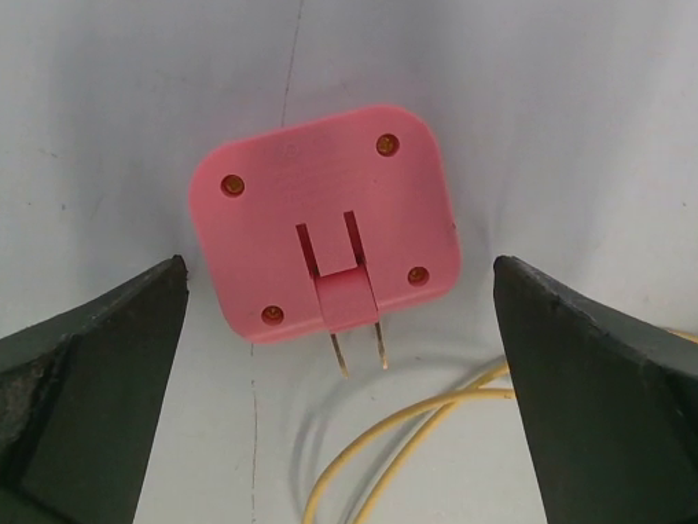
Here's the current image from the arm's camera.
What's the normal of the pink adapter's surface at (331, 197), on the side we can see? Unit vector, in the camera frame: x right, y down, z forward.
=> [0.08, 0.31, -0.95]
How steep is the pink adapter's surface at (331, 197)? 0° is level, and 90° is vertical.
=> 0 degrees.
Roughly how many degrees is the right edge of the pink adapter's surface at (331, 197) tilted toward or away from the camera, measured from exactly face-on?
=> 3 degrees away from the camera.
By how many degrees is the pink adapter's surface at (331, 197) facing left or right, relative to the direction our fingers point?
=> 5 degrees right.
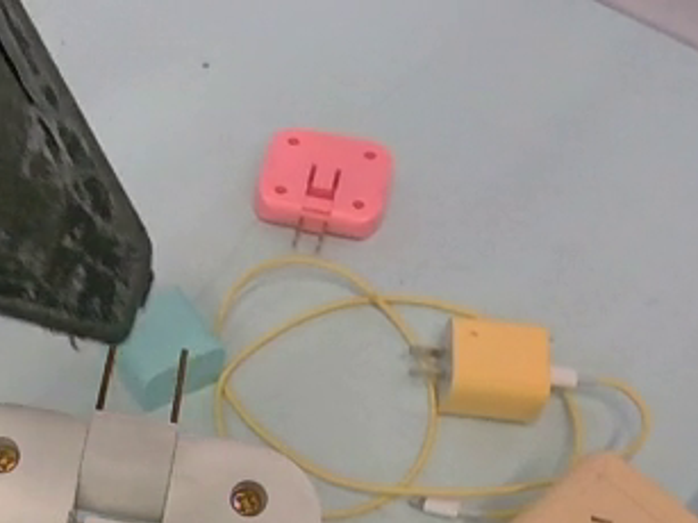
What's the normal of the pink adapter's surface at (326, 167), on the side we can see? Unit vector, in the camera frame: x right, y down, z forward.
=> [0.17, -0.65, -0.74]
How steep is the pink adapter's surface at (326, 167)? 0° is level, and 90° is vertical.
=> 2 degrees.
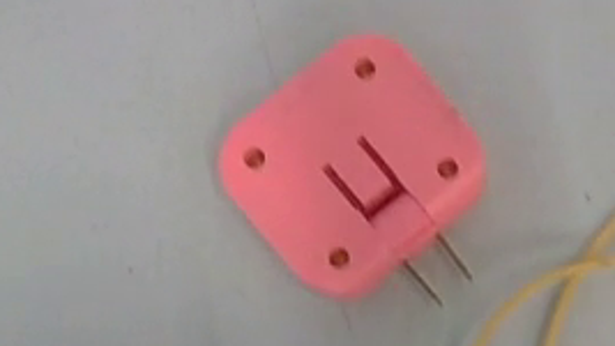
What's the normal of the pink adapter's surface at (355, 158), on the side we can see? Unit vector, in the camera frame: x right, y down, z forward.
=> [-0.20, -0.27, -0.94]
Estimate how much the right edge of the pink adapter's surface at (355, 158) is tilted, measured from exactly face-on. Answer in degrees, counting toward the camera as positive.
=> 9
